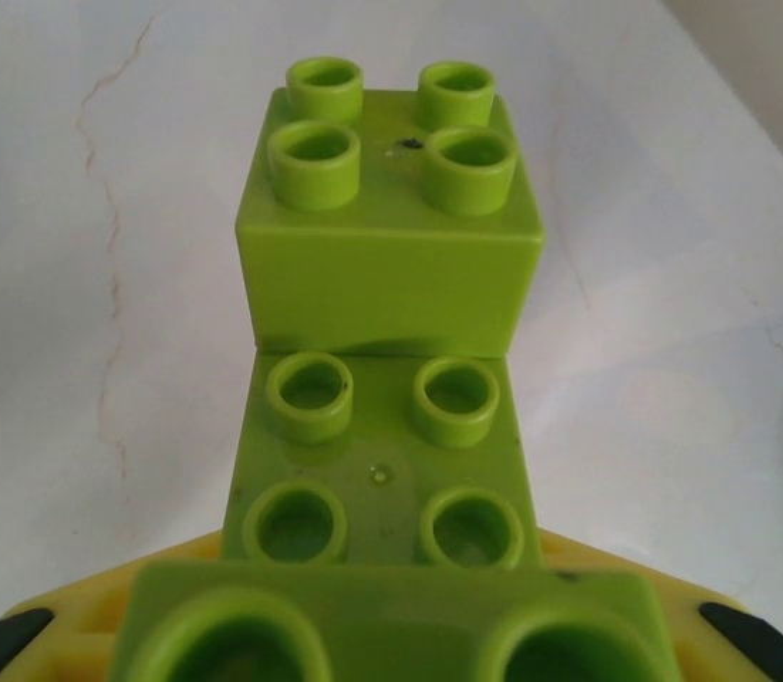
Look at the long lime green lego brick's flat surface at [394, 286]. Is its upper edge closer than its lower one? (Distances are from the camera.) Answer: yes
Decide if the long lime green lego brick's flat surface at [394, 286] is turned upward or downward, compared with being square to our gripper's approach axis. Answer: down
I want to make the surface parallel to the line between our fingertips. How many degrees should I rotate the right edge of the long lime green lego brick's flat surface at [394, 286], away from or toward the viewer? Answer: turn it away from the viewer by 3 degrees
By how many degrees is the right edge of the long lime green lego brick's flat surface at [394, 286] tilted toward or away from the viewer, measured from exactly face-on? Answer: toward by 1 degree
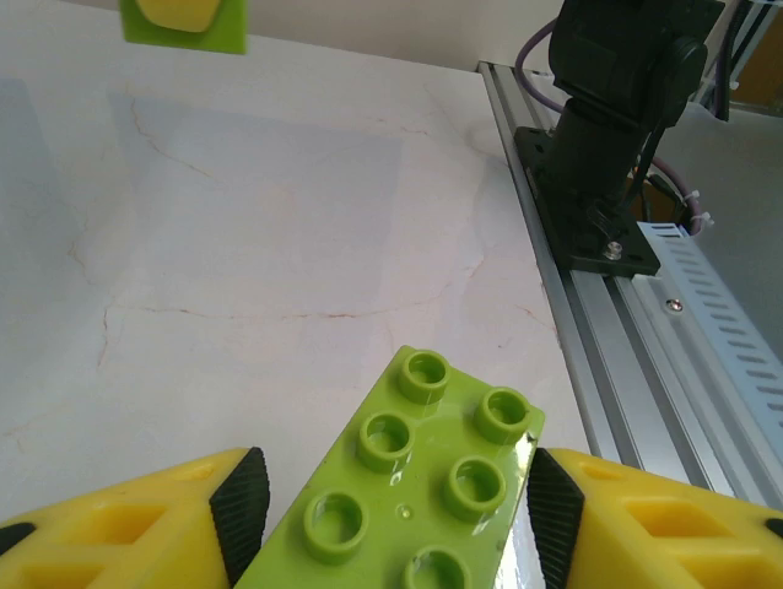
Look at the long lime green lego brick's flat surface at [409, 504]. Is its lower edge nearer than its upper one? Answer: yes
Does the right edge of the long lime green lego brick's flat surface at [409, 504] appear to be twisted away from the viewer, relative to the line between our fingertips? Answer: yes
